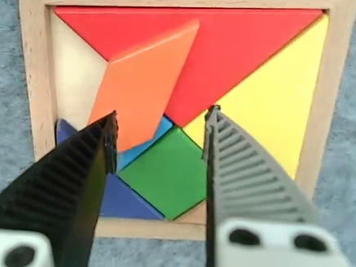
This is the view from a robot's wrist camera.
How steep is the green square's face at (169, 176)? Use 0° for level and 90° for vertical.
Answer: 1 deg
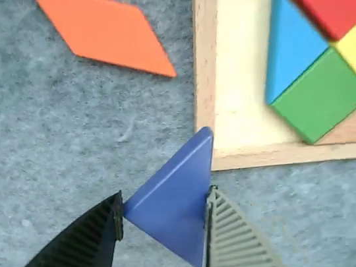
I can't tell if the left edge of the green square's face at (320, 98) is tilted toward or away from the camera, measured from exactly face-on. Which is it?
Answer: Toward
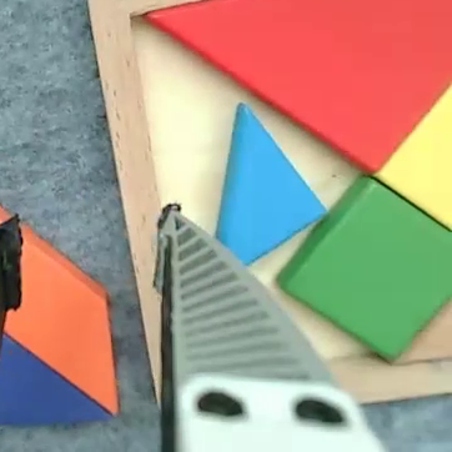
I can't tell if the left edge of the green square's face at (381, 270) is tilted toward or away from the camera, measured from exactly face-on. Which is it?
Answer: Toward
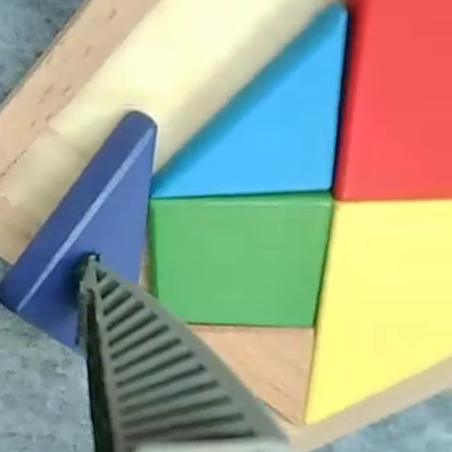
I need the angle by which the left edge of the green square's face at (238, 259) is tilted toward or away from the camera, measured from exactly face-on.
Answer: 7 deg toward
